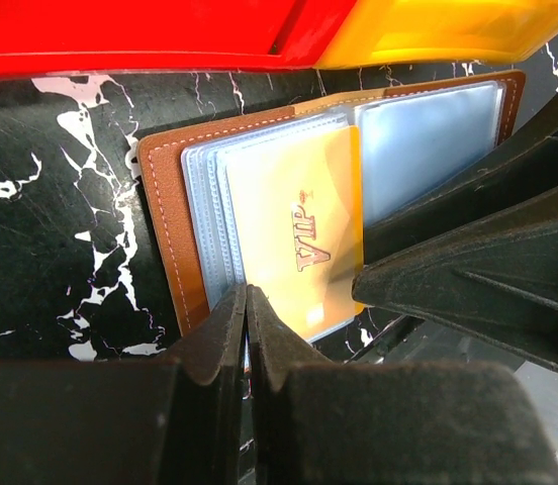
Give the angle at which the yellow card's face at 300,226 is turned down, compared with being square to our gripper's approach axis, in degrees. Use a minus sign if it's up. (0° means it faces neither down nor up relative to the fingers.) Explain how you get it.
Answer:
Normal (right, down, forward): [0.50, 0.34, -0.79]
Fingers: [-0.04, -0.76, 0.65]
Result: -27
